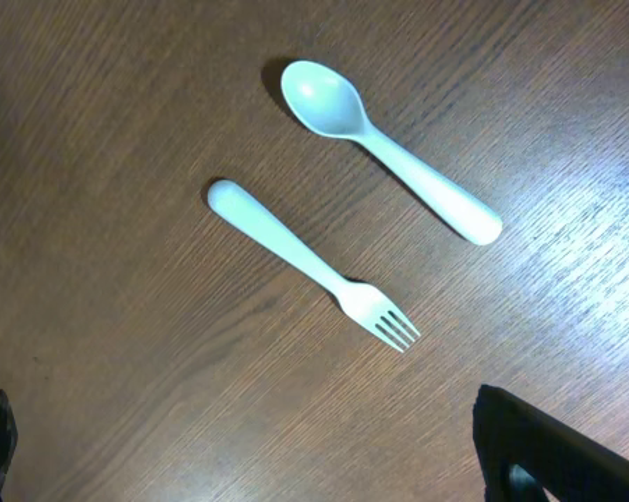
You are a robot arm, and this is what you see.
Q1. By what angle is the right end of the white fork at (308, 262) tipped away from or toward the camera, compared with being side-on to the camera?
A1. 15° away

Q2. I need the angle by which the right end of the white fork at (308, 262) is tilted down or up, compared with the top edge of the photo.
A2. 37° down

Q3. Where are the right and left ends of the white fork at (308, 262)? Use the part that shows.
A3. (414, 342) and (210, 187)

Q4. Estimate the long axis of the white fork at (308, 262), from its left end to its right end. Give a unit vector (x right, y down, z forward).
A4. (0.77, 0.59, 0.24)

